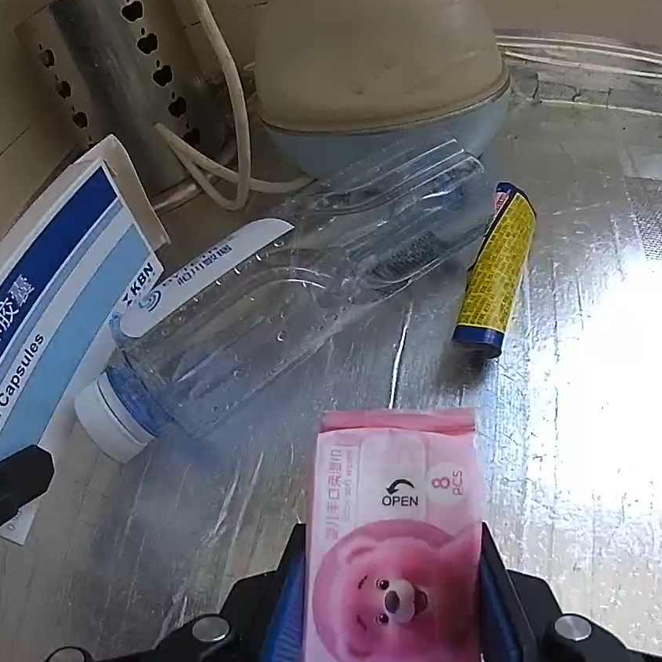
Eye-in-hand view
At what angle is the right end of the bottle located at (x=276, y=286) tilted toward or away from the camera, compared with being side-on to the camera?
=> 4° away
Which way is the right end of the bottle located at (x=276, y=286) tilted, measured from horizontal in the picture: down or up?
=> Up
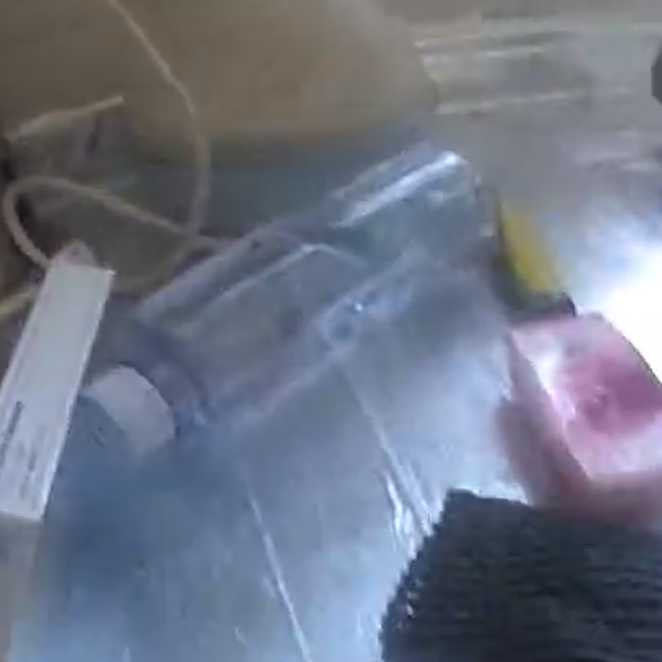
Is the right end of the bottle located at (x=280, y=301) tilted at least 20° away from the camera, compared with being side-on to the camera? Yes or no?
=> Yes
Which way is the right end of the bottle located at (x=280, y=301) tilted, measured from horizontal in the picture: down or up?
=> Up
